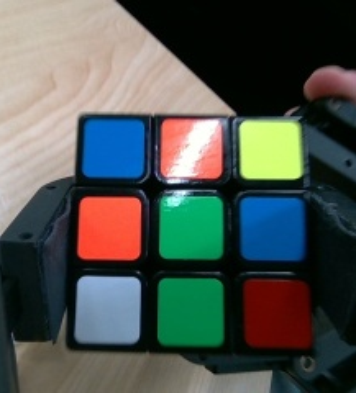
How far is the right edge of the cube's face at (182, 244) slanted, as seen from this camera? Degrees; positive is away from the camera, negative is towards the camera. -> 4
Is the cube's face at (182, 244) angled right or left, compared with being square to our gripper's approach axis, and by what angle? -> left by 2 deg
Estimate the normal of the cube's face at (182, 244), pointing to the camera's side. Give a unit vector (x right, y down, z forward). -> (0.05, -0.19, -0.98)
